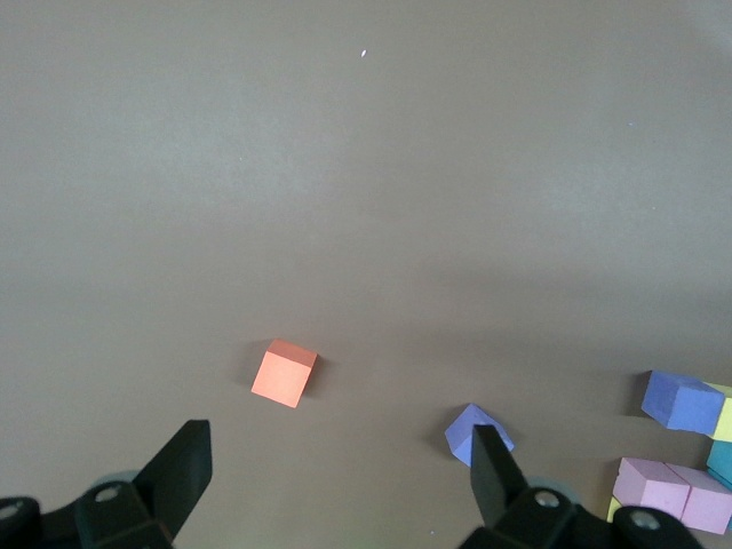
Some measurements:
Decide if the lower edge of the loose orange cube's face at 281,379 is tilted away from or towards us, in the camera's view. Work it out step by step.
Normal (right, down, forward): (0.00, 0.14, -0.99)
Result: Away.

